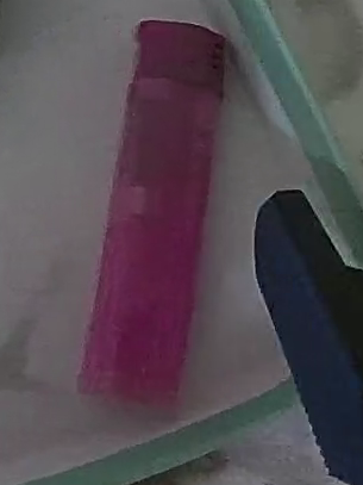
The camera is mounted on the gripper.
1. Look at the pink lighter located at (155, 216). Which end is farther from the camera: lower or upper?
the upper end
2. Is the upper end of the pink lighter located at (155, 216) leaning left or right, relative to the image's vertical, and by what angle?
7 degrees right
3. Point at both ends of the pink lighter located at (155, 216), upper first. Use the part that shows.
(176, 21) and (129, 409)
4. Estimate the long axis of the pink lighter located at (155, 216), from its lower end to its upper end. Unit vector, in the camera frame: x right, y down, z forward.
[0.10, -0.99, 0.13]
